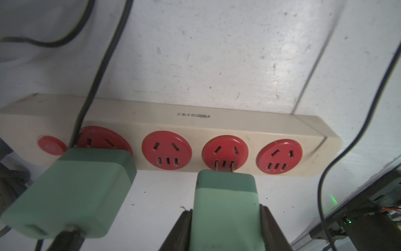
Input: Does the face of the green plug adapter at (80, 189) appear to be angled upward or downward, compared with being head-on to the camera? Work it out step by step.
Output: Normal (right, down, forward): (0.08, -0.78, -0.62)
Result: Up.
